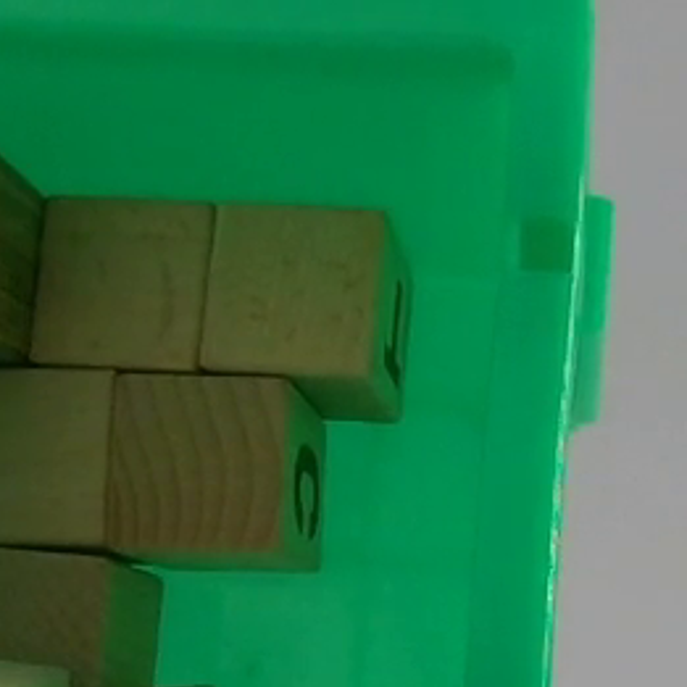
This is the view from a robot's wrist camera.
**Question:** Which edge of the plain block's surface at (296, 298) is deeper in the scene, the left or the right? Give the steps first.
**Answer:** Normal (right, down, forward): [-0.24, -0.32, -0.92]
Result: Left.

